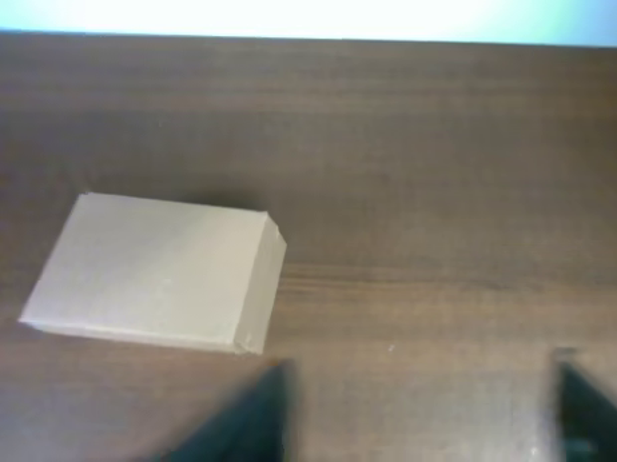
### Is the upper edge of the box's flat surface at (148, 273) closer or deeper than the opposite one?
Deeper

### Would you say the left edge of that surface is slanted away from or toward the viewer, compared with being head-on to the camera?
Away from the viewer

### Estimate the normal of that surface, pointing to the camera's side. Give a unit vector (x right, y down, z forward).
(-0.14, -0.58, -0.80)

